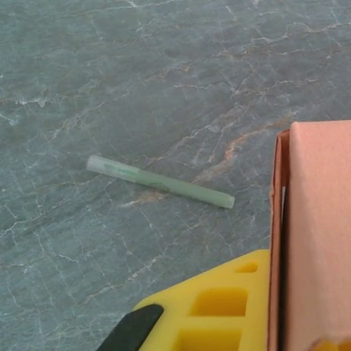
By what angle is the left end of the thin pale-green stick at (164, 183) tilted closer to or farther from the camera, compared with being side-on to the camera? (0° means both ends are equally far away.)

Farther by 6 degrees.

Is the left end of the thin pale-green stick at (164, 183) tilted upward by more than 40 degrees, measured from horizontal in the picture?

No.

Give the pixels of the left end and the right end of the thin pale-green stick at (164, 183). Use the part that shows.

(87, 161) and (234, 203)

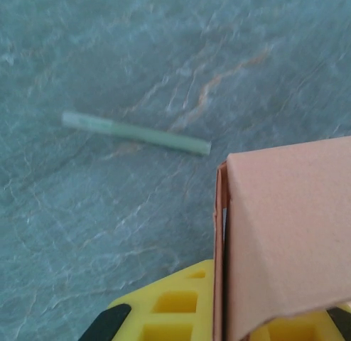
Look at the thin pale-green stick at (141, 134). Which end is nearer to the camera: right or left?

Right.

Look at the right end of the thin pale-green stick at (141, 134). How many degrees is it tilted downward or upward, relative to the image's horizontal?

Down by 12 degrees.

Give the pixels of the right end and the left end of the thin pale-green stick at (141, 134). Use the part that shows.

(210, 149) and (62, 116)

